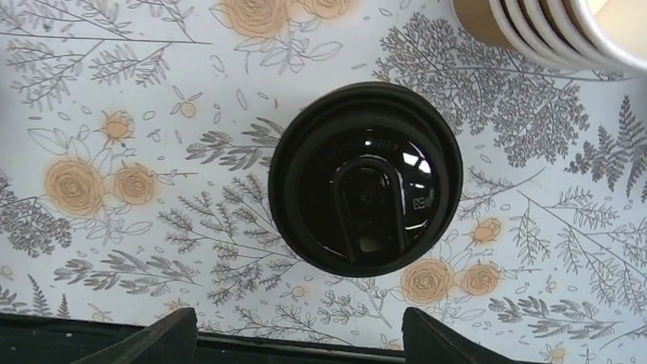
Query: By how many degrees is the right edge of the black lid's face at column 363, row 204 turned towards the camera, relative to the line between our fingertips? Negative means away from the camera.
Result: 2
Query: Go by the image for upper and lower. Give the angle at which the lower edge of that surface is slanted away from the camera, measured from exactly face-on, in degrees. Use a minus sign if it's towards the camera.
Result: 16
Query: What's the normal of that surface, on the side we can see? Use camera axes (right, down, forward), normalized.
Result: x=0.01, y=0.22, z=-0.98
